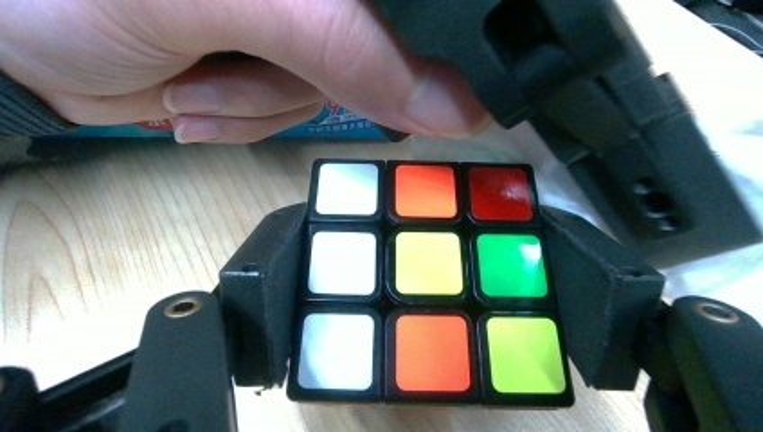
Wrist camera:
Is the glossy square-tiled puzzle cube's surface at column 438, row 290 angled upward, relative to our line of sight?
Yep.
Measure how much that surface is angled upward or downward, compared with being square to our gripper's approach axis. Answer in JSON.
{"direction": "up", "degrees": 44}
